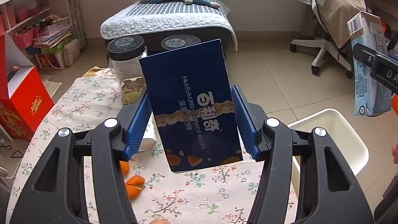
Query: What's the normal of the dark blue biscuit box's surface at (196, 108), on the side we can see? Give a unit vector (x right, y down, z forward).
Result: (-0.05, 0.30, -0.95)
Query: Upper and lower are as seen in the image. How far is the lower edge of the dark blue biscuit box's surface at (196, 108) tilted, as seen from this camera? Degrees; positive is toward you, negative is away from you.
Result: -17
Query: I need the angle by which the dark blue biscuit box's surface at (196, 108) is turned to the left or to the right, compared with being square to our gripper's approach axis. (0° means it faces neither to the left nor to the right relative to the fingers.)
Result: to the left by 6 degrees
